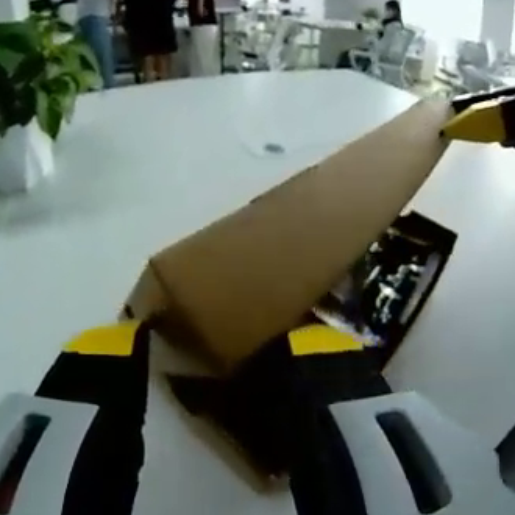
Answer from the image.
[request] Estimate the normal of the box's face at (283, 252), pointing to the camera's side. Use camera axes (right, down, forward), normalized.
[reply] [0.28, -0.49, -0.83]
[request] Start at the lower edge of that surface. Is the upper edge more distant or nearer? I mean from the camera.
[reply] more distant
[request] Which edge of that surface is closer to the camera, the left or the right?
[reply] left
